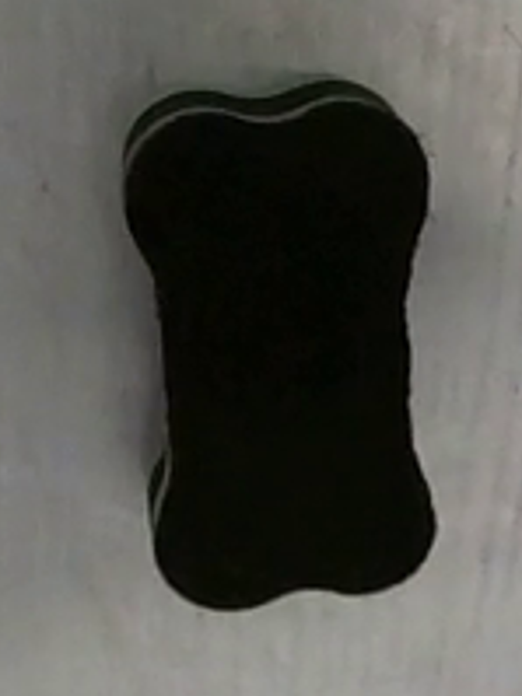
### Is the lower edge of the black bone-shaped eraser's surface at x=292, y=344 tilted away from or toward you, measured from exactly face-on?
away from me

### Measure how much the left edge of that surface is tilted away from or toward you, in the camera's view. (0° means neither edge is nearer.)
toward me by 7°

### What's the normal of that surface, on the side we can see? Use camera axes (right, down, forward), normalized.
[0.10, 0.30, -0.95]

